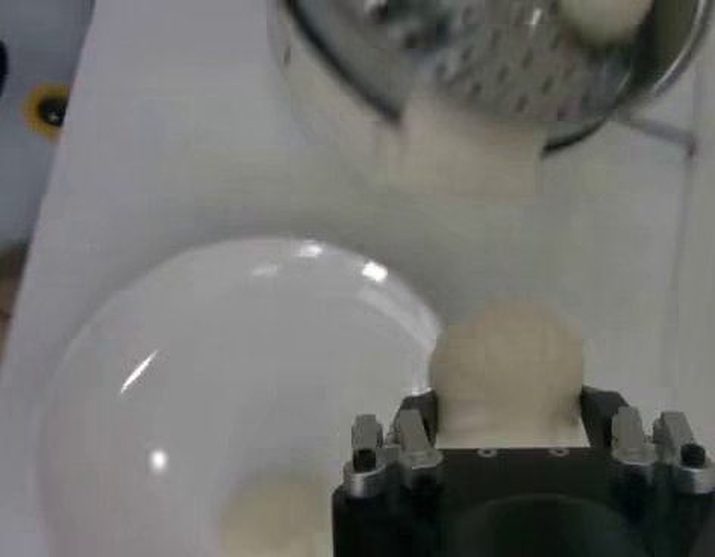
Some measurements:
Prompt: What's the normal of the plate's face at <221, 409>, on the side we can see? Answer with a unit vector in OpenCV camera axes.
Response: [0.18, -0.02, -0.98]

